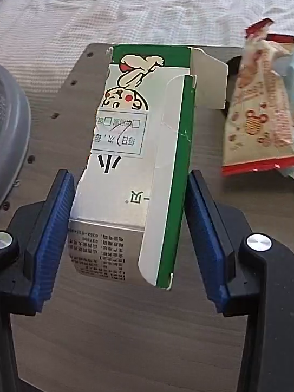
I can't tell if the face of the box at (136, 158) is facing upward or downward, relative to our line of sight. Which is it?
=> up
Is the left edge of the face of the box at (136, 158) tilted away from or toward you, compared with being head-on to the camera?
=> away
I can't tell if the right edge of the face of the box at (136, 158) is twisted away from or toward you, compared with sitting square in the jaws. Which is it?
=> toward
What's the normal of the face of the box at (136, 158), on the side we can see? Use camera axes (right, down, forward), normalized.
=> x=-0.23, y=-0.30, z=-0.93
